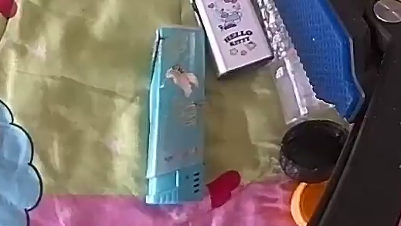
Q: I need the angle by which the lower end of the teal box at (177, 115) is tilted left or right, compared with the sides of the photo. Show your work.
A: Ends: lower (174, 204); upper (178, 25)
Result: 2° left
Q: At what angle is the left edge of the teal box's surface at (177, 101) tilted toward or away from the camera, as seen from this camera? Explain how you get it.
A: Normal (right, down, forward): (0.27, -0.16, -0.95)
Result: 14° toward
